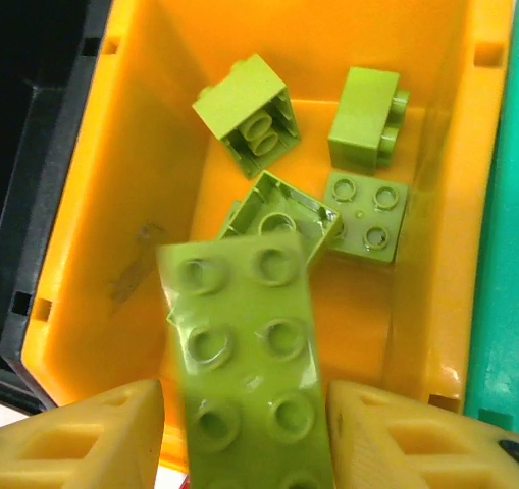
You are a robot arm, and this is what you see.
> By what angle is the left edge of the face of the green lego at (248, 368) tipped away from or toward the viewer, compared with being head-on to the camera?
1° away
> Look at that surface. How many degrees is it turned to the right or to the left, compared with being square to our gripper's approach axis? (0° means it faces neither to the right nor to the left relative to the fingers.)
3° left
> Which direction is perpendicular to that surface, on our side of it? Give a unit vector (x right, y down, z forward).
x=0.00, y=-0.09, z=-1.00
